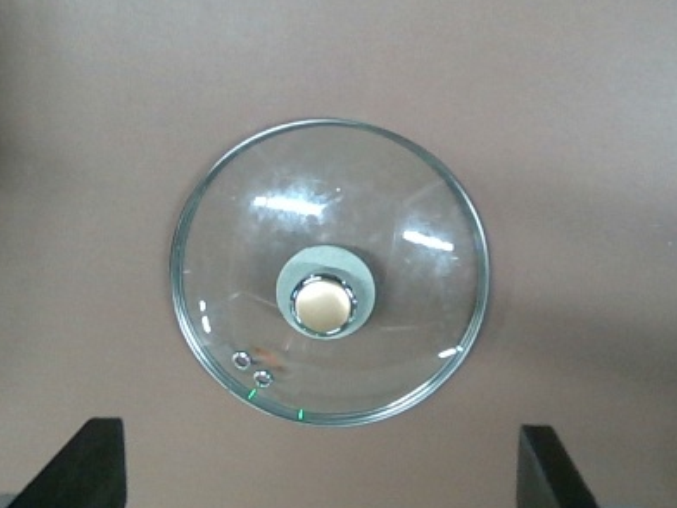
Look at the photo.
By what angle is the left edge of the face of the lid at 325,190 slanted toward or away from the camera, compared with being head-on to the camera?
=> 4° away.
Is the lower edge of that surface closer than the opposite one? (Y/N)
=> N
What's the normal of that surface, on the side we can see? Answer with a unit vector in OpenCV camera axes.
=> [-0.04, 0.25, -0.97]
